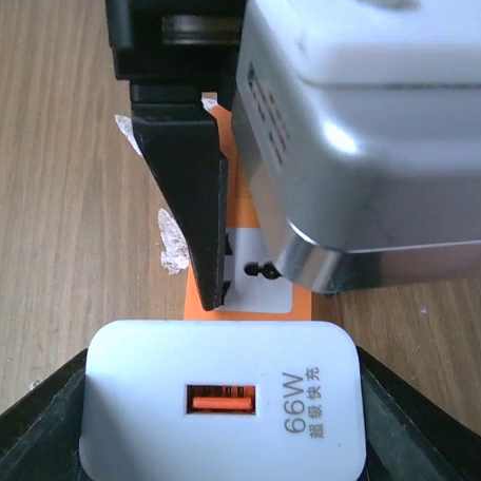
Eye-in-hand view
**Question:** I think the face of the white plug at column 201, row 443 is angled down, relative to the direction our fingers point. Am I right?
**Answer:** No

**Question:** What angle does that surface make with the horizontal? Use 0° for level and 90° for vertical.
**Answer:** 6 degrees

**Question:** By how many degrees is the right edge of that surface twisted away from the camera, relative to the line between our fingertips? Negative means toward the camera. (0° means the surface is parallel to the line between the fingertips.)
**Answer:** -2

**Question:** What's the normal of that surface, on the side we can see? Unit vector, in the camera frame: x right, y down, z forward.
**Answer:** [0.00, -0.23, -0.97]

